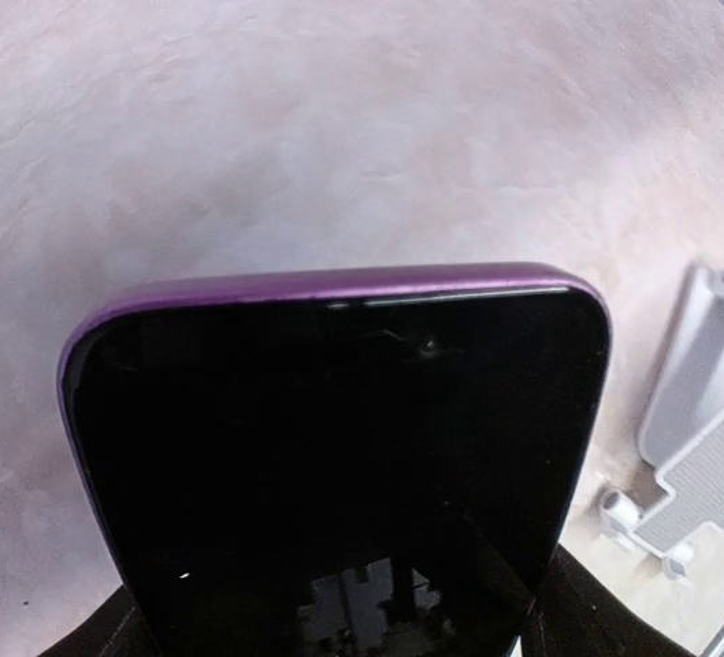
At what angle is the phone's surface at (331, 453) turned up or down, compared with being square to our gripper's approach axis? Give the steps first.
Normal (right, down, forward): (0.16, 0.35, -0.92)
Fingers: (-0.03, -0.44, 0.90)
Result: 5 degrees up.
